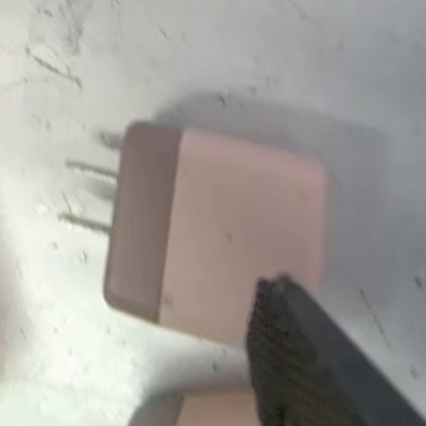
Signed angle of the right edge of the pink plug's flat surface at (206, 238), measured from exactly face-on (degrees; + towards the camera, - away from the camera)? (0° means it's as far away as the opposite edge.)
6
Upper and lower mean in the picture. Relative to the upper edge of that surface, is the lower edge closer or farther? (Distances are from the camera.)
Farther
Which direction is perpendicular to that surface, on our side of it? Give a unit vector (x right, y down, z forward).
x=-0.09, y=0.14, z=-0.99
